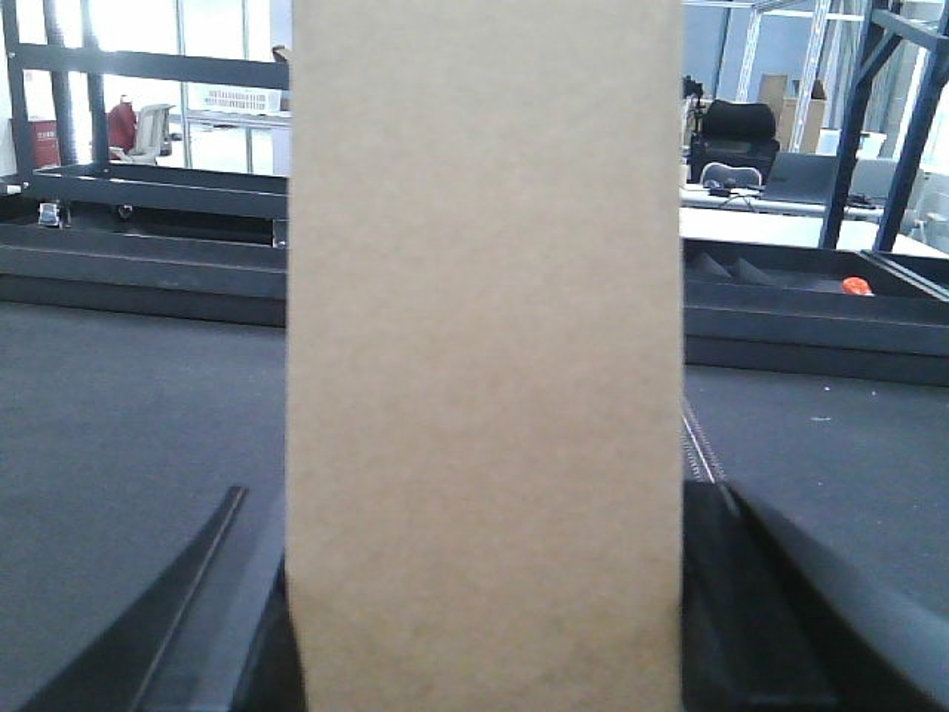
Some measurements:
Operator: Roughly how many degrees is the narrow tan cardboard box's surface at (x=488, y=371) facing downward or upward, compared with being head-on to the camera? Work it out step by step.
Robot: Normal (right, down, forward): [0.01, 0.06, -1.00]
Result: 4 degrees down
